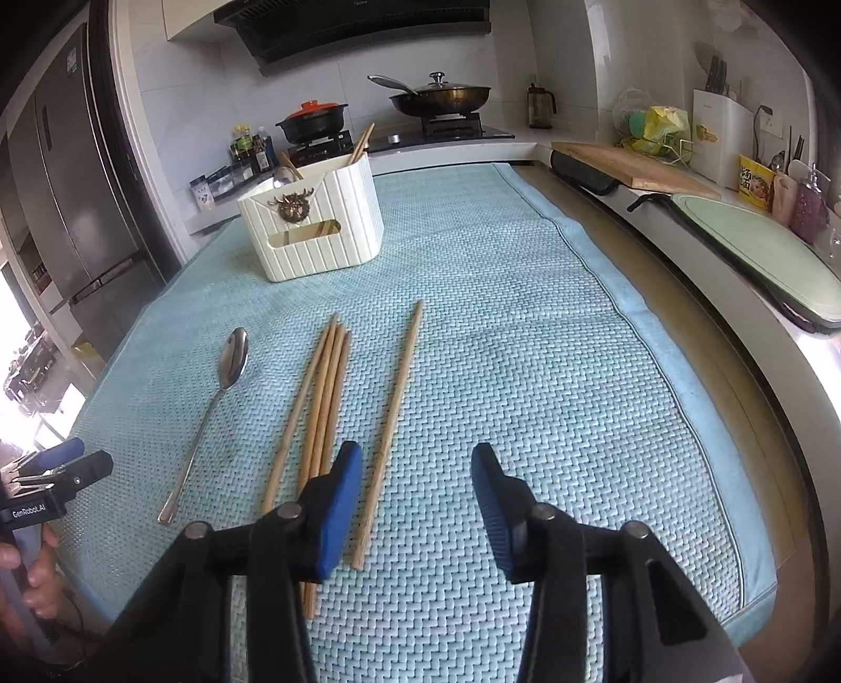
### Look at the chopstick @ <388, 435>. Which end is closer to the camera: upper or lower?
the lower end

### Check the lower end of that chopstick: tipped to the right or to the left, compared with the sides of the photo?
to the left

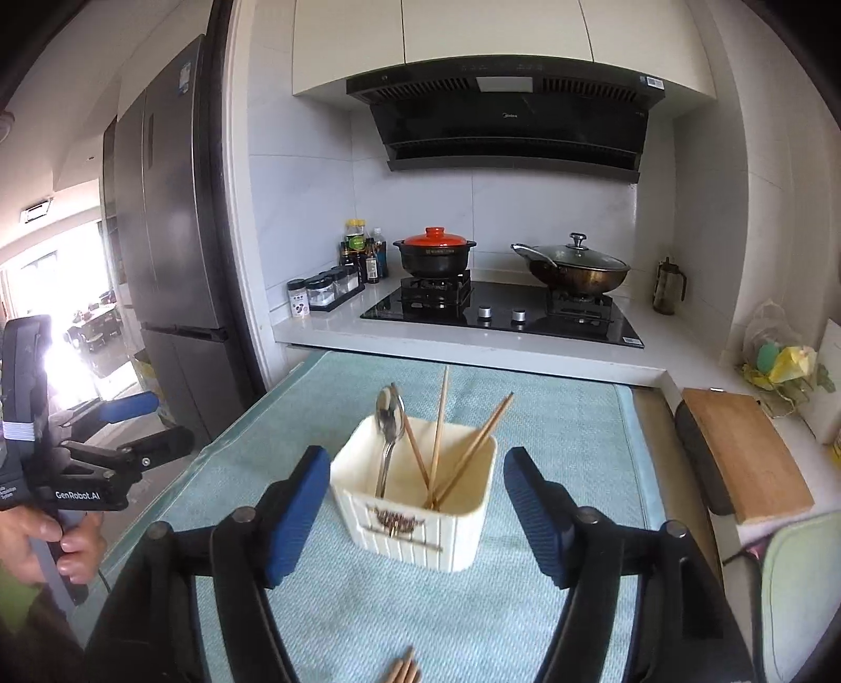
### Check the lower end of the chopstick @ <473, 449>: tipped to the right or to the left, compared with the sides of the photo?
to the left

